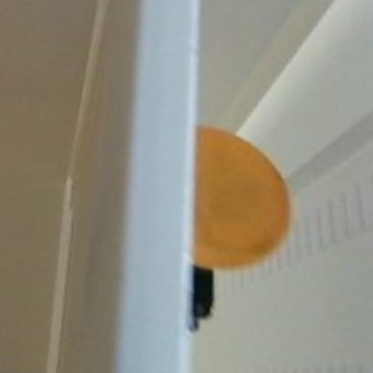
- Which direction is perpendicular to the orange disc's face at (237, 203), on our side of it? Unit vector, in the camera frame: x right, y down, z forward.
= x=0.29, y=-0.36, z=-0.89
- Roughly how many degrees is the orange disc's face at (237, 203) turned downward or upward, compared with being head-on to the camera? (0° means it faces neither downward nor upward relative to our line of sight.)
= 21 deg upward
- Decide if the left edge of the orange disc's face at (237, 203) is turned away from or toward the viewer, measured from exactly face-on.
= toward the viewer
